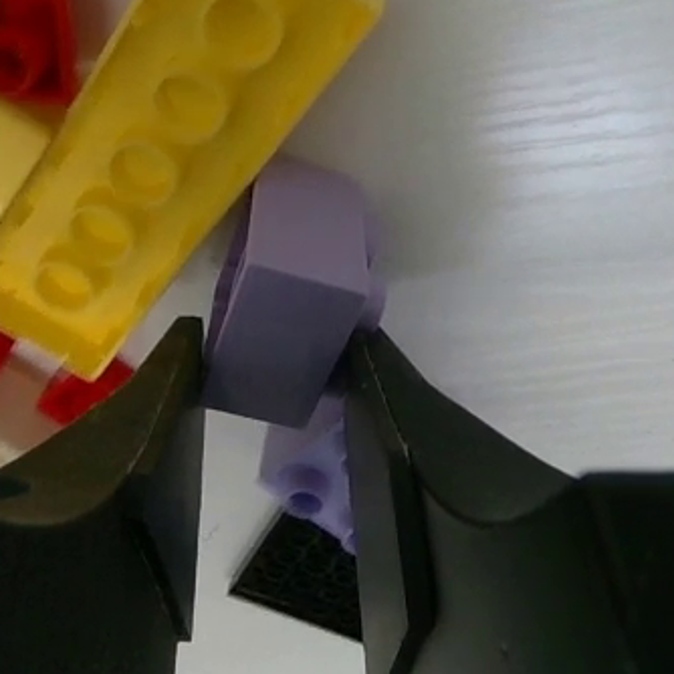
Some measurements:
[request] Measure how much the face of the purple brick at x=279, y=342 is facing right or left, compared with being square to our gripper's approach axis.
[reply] left by 3 degrees
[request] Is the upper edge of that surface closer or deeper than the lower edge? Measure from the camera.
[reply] closer
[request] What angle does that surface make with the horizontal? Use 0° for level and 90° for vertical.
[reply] 6 degrees
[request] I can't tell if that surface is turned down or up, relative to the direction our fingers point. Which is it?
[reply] up
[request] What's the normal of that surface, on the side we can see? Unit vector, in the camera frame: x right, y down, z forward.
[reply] [0.01, 0.68, -0.73]
